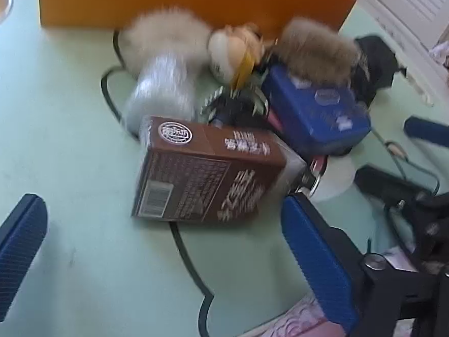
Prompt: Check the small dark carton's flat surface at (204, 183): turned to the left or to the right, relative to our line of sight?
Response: To the right

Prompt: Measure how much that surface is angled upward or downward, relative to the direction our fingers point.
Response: 18° downward

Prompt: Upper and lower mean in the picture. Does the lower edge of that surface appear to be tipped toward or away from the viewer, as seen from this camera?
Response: Away from the viewer

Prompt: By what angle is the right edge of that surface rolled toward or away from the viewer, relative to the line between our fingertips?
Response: 3° away from the viewer

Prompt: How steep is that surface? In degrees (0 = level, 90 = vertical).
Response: 75°

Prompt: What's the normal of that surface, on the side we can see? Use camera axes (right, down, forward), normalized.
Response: (0.21, 0.69, -0.69)

